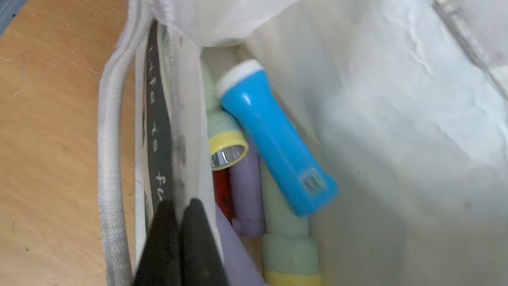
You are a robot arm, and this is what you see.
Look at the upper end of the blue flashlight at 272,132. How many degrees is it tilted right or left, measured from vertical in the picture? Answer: Left by 31 degrees.
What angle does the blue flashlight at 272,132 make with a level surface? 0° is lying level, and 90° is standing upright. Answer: 9 degrees.
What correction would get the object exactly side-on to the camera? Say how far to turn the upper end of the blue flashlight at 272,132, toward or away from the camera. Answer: Turn it away from the camera by 19 degrees.
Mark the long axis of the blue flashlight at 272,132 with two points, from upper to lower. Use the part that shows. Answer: 233,67 and 318,210
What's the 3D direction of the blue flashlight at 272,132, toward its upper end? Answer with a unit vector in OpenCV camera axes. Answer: [-0.50, -0.81, -0.30]
